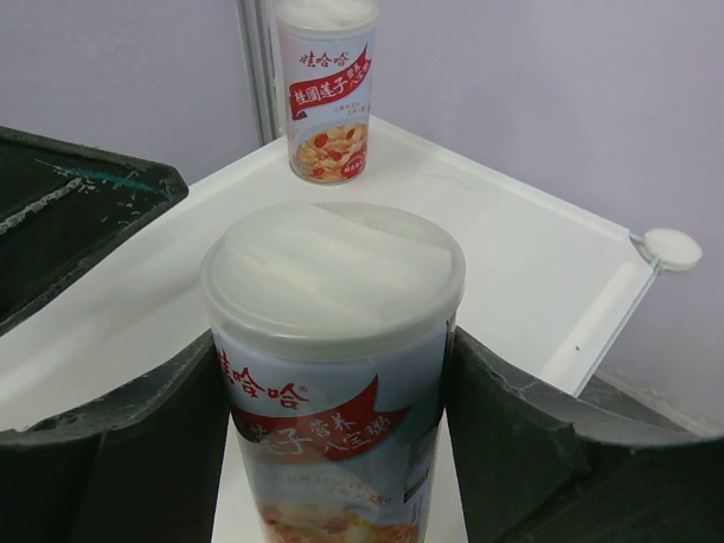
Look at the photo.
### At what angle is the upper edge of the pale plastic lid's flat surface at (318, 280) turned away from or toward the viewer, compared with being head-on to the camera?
51 degrees away

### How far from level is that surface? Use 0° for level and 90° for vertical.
9 degrees

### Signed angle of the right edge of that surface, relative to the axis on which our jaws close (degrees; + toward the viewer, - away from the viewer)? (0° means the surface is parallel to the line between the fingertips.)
5

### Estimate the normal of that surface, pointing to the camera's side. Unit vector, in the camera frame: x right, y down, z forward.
[-0.05, -0.79, -0.62]

